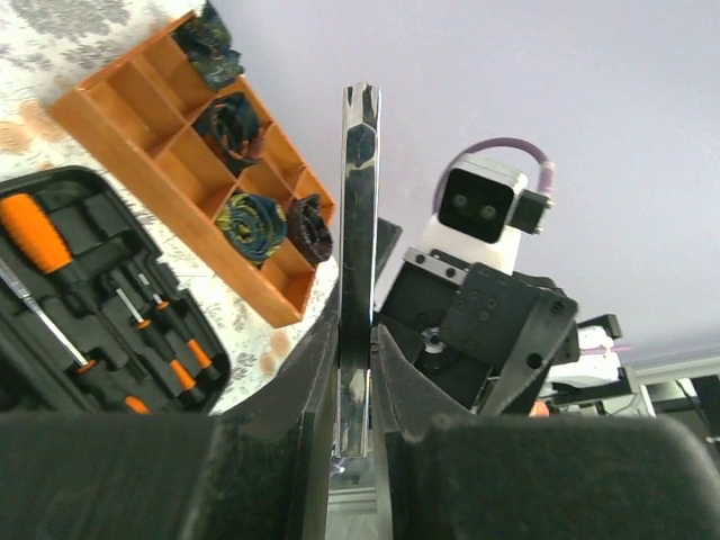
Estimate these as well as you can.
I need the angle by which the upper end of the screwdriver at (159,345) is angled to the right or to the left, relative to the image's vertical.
38° to the left
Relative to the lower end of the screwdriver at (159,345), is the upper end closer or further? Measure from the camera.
closer
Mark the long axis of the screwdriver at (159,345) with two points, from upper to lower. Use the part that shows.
(116,289) and (201,399)
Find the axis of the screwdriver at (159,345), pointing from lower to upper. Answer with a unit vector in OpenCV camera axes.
x=-0.47, y=-0.84, z=-0.29
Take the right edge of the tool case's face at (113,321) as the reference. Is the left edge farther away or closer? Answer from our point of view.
closer
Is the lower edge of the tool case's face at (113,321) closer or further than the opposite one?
closer
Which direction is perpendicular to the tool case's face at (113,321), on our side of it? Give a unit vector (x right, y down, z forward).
x=0.84, y=-0.32, z=-0.43
